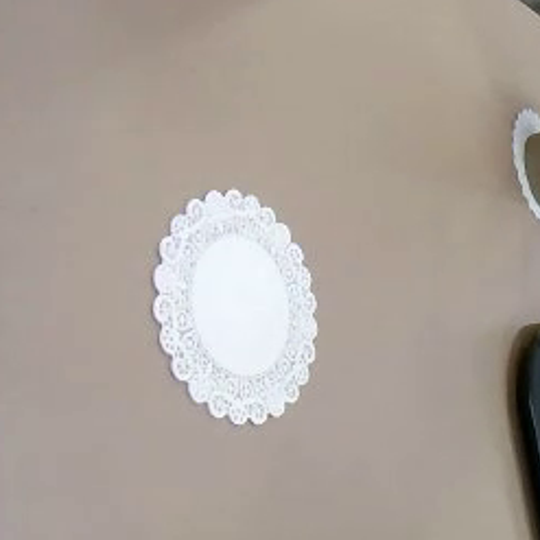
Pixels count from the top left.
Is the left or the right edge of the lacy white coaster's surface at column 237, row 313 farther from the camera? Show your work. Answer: Normal (right, down, forward): [0.73, -0.21, -0.66]
Result: right
